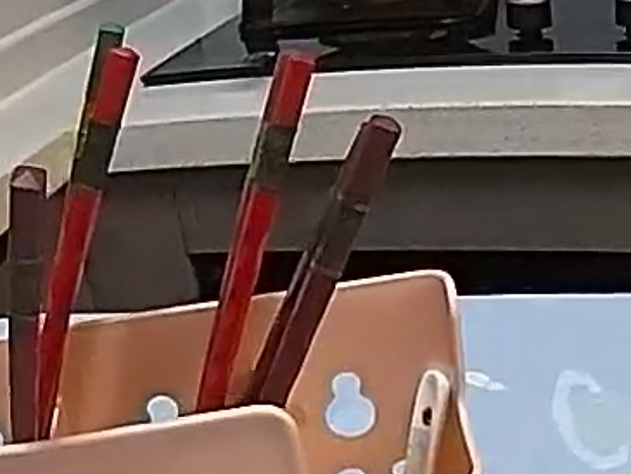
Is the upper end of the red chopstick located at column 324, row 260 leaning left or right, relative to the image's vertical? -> Right
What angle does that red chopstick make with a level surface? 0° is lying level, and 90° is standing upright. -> 62 degrees
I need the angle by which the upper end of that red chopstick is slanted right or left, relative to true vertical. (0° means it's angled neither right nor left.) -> Right by 28 degrees
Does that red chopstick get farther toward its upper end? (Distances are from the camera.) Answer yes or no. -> No
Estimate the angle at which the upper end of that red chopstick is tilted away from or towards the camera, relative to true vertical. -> Towards by 5 degrees
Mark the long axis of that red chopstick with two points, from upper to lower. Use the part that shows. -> column 388, row 116 and column 263, row 406
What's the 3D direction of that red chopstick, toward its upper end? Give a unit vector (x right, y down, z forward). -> (0.35, -0.84, -0.42)
